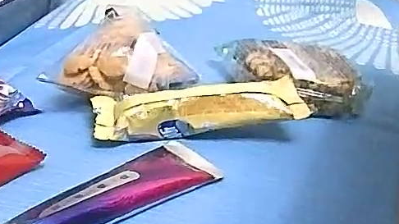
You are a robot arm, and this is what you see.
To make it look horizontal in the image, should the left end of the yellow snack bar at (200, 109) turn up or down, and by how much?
Turn it 7° up.
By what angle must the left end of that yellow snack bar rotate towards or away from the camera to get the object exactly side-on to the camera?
Turn it 8° away from the camera.
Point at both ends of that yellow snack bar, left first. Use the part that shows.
(93, 126) and (309, 97)
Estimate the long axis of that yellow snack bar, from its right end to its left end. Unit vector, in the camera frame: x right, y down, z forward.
(-0.98, 0.14, -0.13)
